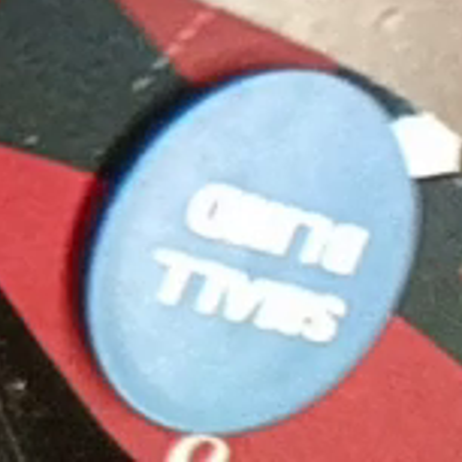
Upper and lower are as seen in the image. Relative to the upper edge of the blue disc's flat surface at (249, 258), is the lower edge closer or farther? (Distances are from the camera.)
Farther
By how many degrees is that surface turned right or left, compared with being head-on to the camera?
Right by 30°
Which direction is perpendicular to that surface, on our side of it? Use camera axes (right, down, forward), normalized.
(0.46, 0.31, -0.83)
